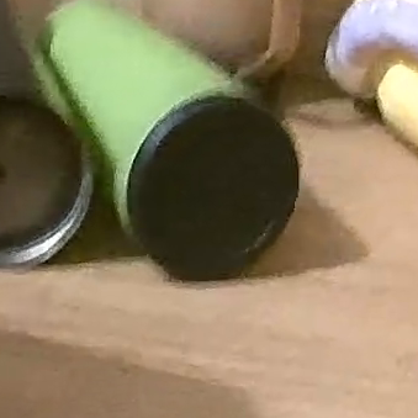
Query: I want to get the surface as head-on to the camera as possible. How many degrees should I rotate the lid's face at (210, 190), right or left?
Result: turn it 25° left
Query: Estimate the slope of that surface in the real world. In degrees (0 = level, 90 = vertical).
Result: 88°
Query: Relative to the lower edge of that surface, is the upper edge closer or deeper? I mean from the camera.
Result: closer
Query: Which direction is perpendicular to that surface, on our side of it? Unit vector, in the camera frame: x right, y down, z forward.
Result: (0.38, 0.41, -0.83)
